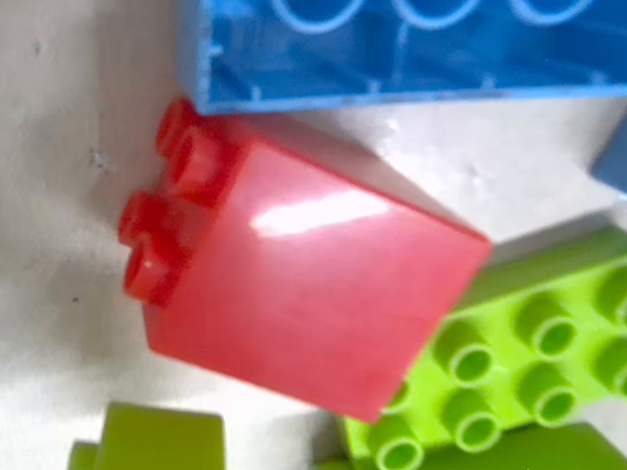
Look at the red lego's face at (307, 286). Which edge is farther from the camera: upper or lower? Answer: the lower edge
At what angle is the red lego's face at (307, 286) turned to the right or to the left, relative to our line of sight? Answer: to the right by 20 degrees
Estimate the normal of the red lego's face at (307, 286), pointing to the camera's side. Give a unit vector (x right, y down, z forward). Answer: [0.31, 0.42, -0.85]
